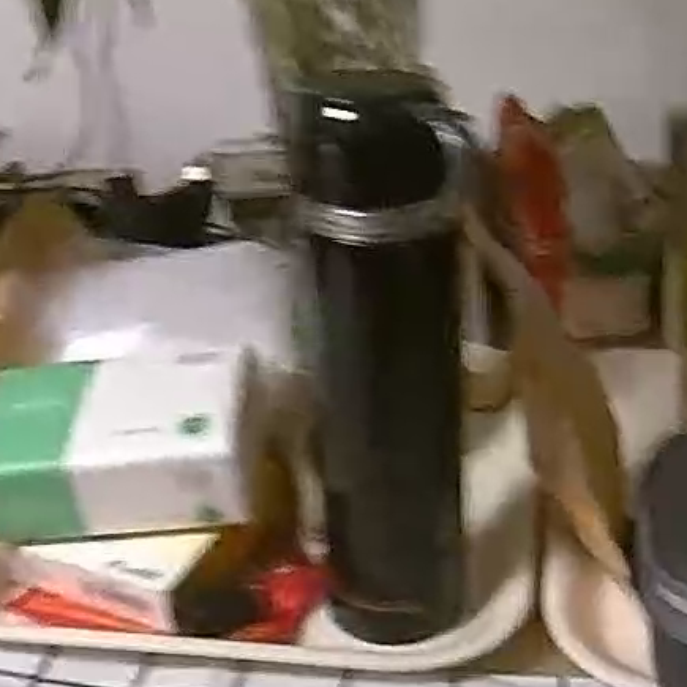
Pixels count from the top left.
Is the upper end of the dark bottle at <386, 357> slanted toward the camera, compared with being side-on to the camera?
Yes

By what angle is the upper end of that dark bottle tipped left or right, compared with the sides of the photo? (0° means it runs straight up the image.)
Left by 3°

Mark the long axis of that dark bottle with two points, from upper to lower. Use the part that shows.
<365, 73> and <394, 643>

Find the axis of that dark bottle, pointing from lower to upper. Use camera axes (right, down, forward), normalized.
x=-0.05, y=-0.90, z=-0.44

